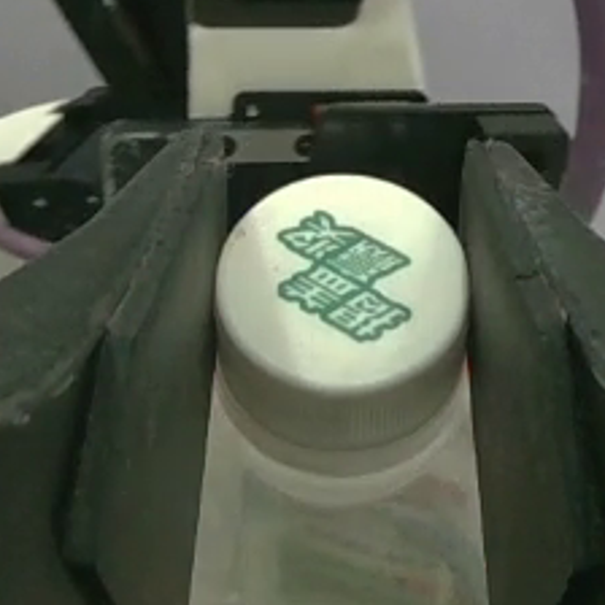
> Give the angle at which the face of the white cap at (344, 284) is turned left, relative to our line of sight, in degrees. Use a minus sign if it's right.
2
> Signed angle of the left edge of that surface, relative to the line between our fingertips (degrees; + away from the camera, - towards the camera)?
1
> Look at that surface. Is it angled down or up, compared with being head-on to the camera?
Up
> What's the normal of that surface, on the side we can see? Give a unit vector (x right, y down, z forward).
(-0.05, -0.48, -0.87)
